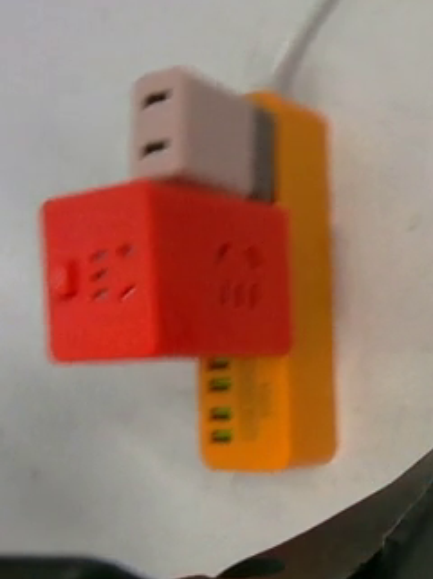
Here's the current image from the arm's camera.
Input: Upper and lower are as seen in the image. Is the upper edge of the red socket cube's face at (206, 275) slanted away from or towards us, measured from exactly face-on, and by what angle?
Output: Away by 7°
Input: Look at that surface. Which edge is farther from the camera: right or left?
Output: Right
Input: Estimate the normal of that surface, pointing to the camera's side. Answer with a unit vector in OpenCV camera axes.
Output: [0.62, -0.09, -0.78]
